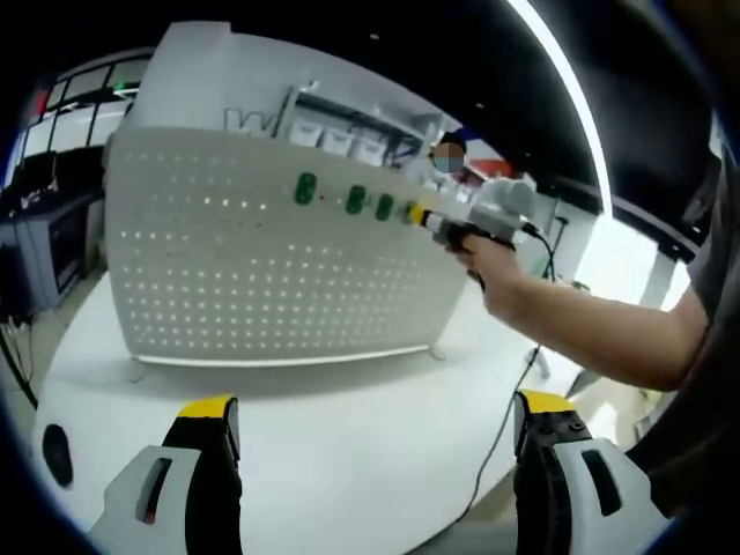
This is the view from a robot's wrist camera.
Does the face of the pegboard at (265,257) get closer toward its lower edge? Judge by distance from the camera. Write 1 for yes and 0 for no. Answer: 0
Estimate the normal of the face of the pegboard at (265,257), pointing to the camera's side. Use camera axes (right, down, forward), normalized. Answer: x=0.45, y=0.45, z=-0.77
